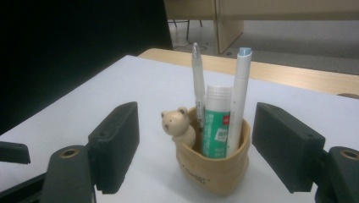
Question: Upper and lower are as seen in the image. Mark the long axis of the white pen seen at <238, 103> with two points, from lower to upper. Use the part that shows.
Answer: <230, 157> and <245, 47>

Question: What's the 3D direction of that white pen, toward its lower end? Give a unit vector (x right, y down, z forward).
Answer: (-0.06, 0.98, 0.20)

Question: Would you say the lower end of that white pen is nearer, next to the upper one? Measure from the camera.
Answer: No

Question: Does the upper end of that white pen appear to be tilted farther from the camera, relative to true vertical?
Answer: Yes

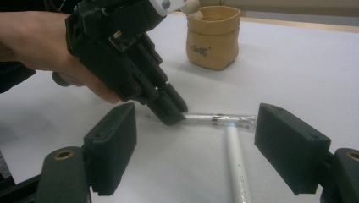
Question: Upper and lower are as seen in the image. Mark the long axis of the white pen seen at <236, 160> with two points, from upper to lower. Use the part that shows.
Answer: <230, 122> and <242, 202>

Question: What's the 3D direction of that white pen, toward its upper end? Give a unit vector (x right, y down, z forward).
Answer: (0.10, -0.65, 0.76)

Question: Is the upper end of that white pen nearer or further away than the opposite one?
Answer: Further away

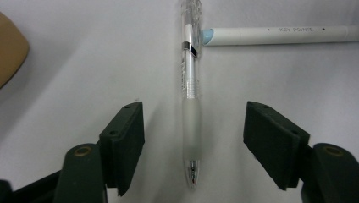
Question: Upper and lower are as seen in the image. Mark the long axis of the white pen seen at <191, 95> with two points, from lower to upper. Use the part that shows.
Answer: <192, 188> and <190, 0>

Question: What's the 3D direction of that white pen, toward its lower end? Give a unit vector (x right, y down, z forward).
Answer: (-0.01, 0.96, -0.27)

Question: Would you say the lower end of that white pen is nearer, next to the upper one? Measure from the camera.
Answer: Yes

